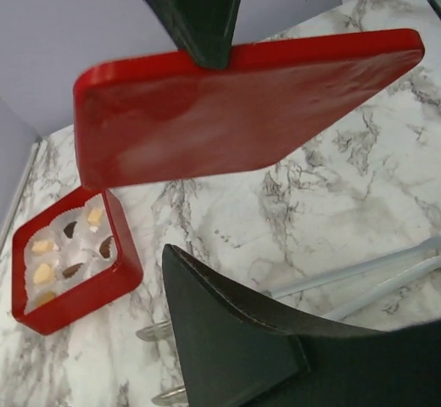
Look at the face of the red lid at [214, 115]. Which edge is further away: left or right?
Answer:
The right edge.
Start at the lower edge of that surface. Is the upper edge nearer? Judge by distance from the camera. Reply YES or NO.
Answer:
YES
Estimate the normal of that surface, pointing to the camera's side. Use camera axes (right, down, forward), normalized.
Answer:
[0.21, 0.93, -0.31]
